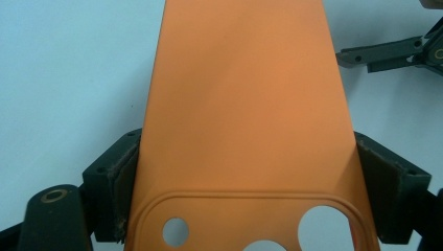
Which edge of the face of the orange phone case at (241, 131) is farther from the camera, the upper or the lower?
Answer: Upper
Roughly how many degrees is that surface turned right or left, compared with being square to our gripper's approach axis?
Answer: Right by 1°
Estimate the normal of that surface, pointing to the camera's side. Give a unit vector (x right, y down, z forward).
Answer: (0.01, -0.36, -0.93)
